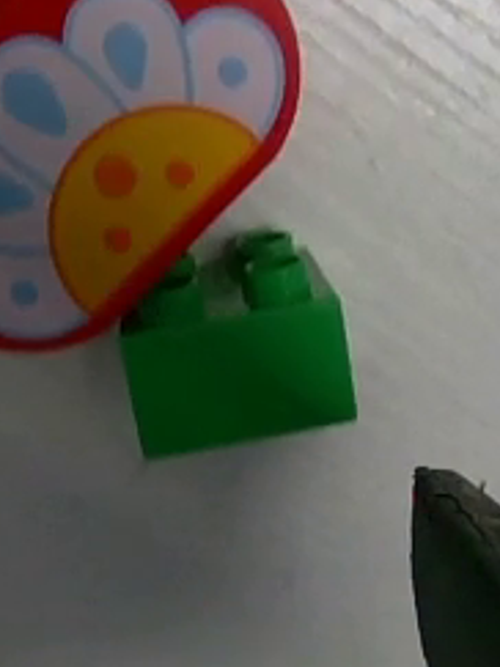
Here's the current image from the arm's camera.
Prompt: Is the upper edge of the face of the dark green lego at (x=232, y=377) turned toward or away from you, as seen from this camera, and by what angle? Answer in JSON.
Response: {"direction": "toward", "degrees": 19}

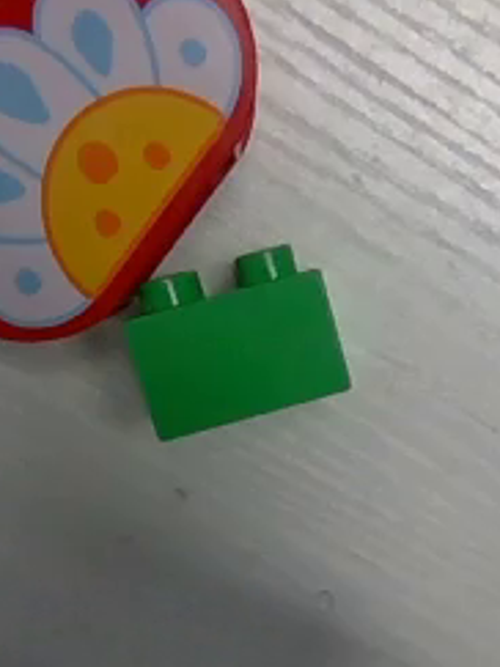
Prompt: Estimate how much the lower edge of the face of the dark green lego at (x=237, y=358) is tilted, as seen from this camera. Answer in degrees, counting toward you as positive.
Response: -4

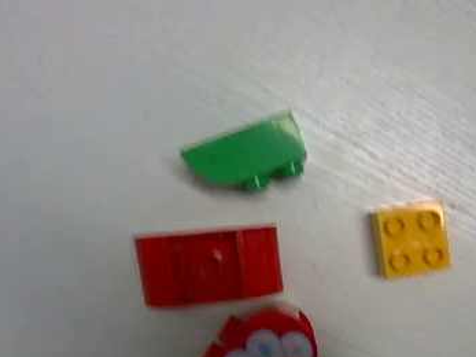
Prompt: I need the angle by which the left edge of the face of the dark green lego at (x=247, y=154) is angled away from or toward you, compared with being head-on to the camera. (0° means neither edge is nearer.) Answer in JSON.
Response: {"direction": "away", "degrees": 2}

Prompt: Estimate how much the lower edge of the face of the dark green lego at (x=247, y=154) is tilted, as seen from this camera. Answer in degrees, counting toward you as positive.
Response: 7

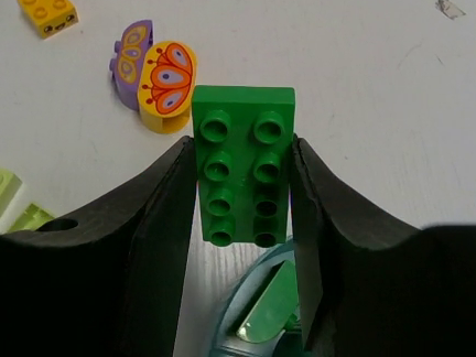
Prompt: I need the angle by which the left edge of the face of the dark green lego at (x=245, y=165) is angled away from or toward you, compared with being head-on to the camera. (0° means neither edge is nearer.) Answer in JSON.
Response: {"direction": "away", "degrees": 2}

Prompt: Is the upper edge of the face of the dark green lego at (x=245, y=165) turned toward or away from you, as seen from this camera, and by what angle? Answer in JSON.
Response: {"direction": "toward", "degrees": 38}

